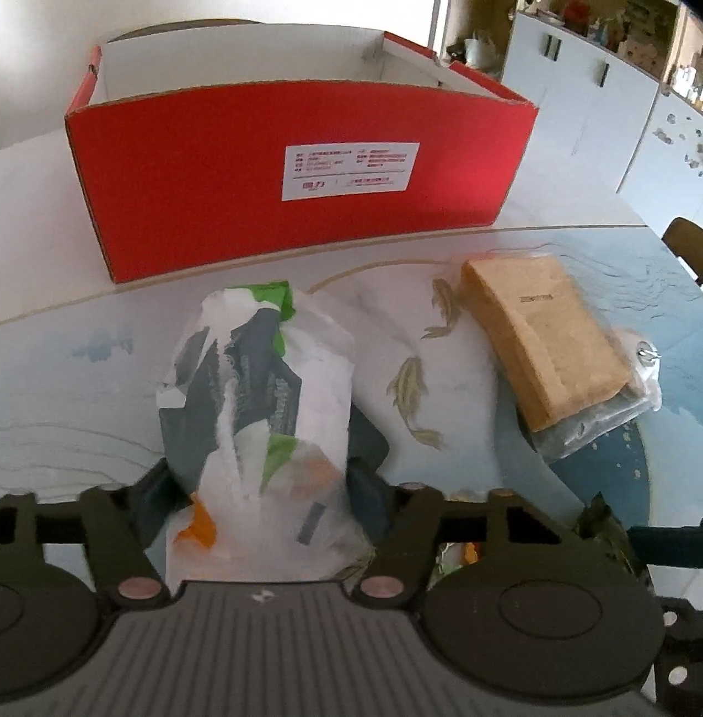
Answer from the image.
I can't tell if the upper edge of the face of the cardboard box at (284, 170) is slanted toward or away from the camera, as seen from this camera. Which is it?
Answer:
Toward.
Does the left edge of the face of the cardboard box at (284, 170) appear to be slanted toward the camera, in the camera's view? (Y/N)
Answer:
Y
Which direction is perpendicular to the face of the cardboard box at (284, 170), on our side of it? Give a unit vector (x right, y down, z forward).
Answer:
x=0.37, y=0.82, z=-0.44
